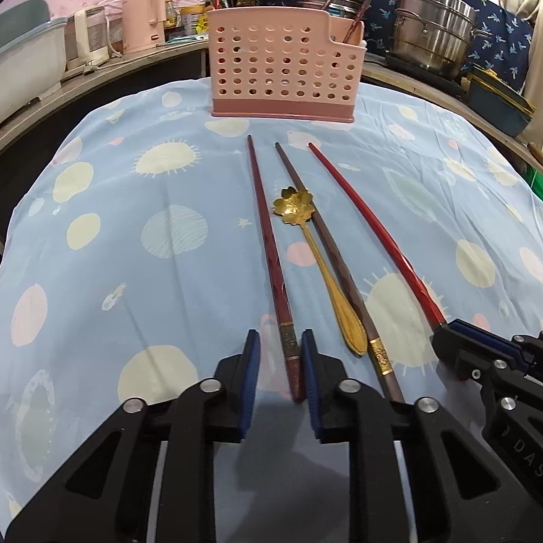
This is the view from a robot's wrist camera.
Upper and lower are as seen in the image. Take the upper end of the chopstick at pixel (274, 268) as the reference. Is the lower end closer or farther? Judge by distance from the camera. Closer.
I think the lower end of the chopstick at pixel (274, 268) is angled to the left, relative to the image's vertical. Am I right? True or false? False.
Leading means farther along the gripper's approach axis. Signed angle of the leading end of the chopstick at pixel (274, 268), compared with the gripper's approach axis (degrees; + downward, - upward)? -41
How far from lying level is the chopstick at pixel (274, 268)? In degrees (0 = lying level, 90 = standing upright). 0°.
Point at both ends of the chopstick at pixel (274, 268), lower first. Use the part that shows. (301, 402) and (248, 135)
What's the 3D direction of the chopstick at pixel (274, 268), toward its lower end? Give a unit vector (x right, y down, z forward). [0.16, 0.83, -0.54]
